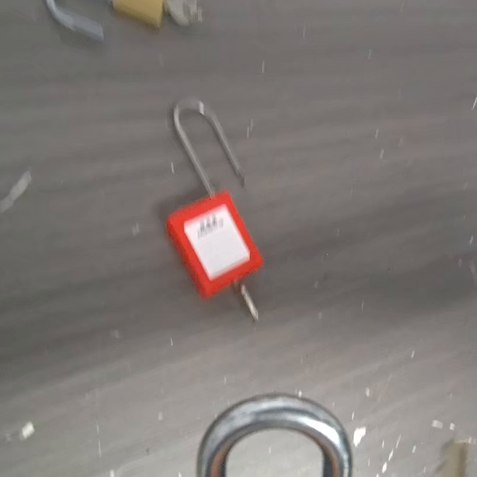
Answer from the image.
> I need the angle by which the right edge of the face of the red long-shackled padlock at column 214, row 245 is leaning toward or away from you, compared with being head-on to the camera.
Away by 11 degrees
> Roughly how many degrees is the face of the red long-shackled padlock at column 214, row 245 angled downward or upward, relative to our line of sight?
Up by 16 degrees
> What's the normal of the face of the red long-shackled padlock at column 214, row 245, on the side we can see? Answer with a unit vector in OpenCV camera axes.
[0.24, -0.29, -0.93]
